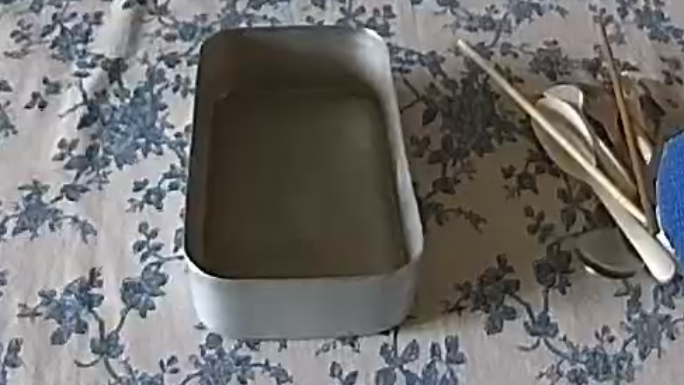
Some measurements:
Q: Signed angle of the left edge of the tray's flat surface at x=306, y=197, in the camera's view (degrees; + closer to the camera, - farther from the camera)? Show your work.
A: Normal (right, down, forward): x=0.03, y=-0.66, z=-0.75
Result: 1
